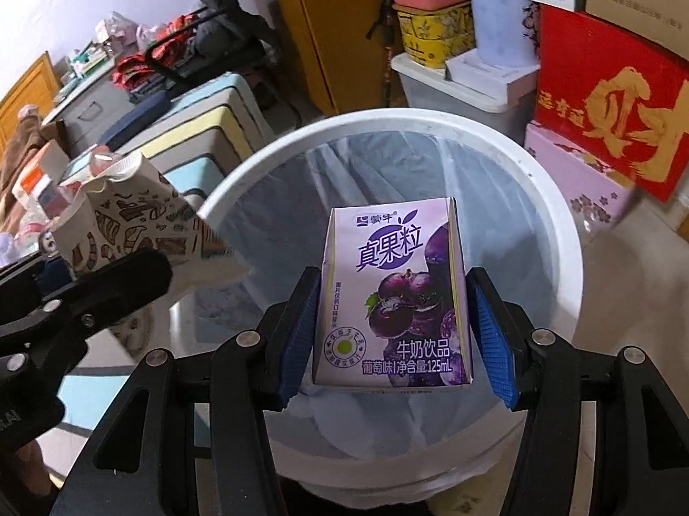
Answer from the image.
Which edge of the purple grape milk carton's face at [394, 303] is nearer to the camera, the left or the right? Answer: right
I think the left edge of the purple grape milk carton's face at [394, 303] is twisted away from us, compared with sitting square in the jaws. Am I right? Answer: yep
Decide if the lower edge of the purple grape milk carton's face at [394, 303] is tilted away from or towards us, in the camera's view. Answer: towards
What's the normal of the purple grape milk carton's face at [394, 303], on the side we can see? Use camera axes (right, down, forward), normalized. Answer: (-0.30, -0.46, -0.83)
